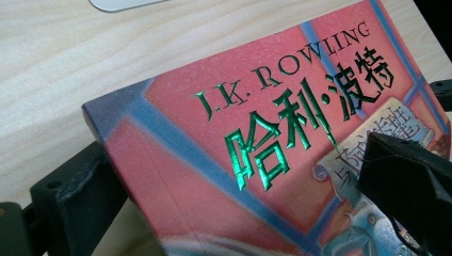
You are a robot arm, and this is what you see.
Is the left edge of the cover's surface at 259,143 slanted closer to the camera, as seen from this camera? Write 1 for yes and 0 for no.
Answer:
1
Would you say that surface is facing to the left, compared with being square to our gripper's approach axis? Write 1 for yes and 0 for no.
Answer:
0
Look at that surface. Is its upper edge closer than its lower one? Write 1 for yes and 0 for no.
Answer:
0
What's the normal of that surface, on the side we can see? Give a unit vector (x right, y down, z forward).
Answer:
[0.36, -0.23, -0.90]
